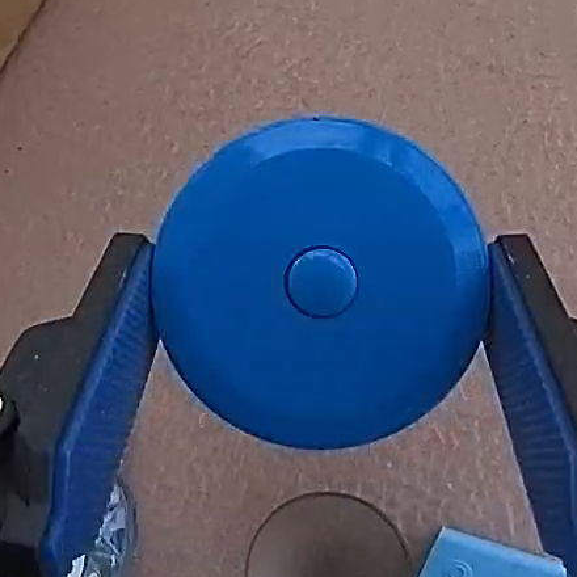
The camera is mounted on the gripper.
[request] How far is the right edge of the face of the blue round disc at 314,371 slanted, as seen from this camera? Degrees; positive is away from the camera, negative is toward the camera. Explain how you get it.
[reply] Normal (right, down, forward): x=-0.07, y=0.12, z=-0.99
Result: -2
